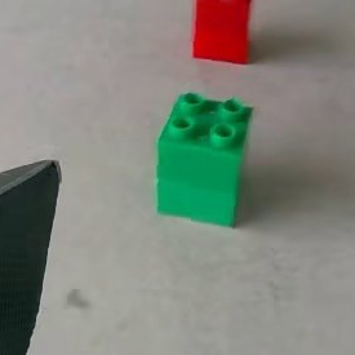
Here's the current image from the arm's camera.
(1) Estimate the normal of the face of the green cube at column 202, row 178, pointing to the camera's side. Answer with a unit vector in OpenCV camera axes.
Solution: [-0.23, 0.55, -0.80]
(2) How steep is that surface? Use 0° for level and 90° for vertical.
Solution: 81 degrees
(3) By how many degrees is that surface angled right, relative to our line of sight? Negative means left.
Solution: -14
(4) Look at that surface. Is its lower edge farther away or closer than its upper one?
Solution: farther away
